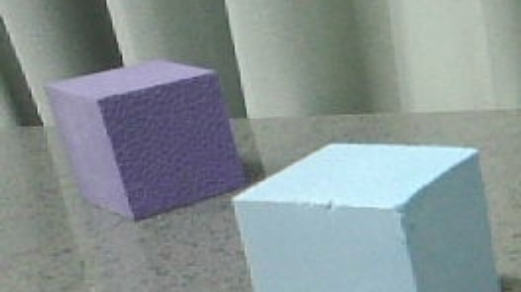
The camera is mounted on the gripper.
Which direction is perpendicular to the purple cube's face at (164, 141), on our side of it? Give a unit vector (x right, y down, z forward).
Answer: x=0.52, y=0.12, z=-0.84
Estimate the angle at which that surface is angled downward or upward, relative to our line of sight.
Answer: Downward by 7 degrees
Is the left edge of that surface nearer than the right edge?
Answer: Yes
